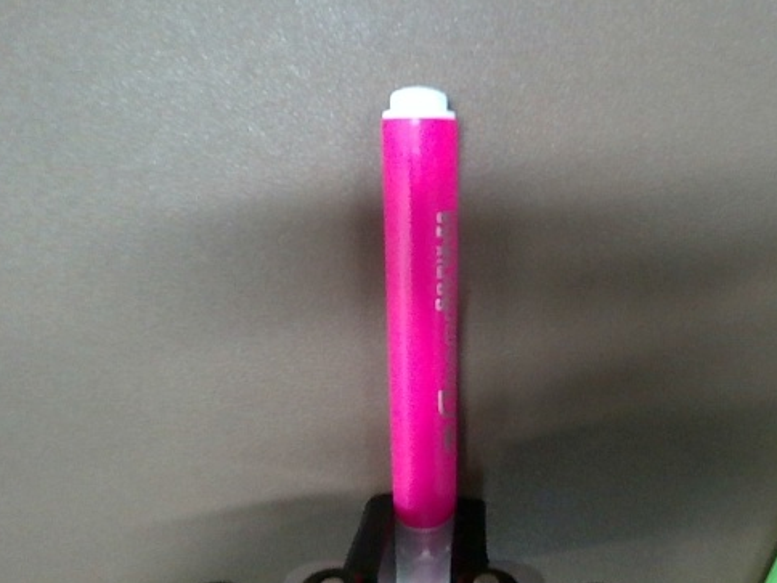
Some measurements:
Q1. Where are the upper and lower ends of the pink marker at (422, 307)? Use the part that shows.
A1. (421, 87) and (423, 527)

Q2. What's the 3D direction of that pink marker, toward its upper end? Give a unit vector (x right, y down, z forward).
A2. [-0.02, -0.97, -0.23]

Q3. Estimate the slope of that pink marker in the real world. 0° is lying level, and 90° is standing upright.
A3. 1°.

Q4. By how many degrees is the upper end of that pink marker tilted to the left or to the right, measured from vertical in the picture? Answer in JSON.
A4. {"direction": "none", "degrees": 0}

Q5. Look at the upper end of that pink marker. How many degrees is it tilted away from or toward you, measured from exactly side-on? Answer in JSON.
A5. {"direction": "toward", "degrees": 17}

